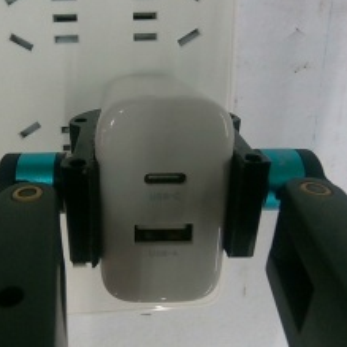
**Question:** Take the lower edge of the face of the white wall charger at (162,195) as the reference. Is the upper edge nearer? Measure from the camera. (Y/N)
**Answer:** Y

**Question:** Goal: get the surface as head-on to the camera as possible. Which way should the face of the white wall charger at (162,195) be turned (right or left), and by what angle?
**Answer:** turn it 7° left

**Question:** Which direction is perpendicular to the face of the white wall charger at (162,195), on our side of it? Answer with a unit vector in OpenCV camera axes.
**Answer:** x=0.15, y=0.33, z=-0.93

